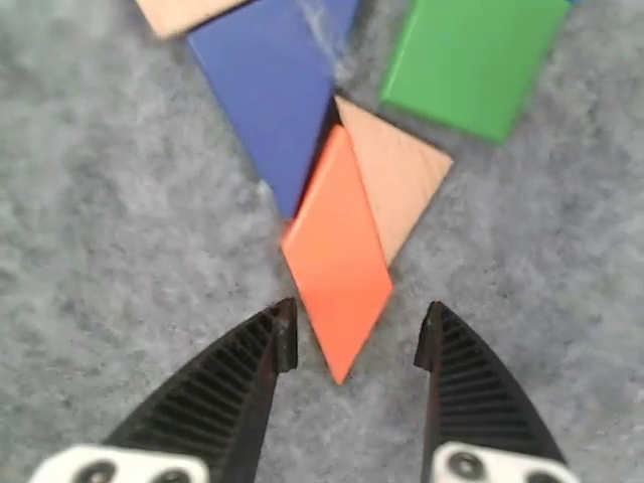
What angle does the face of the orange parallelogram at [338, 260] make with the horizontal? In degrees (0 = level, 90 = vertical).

1°

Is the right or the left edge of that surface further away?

the right edge

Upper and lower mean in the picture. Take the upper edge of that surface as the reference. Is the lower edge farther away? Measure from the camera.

yes

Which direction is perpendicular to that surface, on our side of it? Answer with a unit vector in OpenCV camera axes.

(0.17, 0.34, -0.92)

